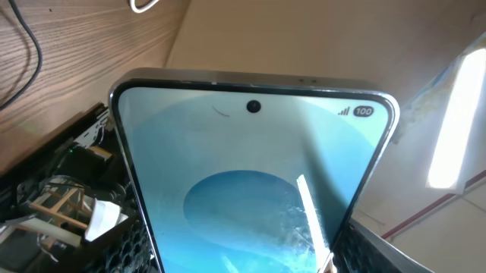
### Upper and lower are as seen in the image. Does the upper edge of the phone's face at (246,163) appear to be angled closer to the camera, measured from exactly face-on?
Yes

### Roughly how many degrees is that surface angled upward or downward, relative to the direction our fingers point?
Down by 4°

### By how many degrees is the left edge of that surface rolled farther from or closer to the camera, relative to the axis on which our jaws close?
0°

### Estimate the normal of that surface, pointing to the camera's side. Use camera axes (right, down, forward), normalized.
(-0.01, 0.50, -0.87)

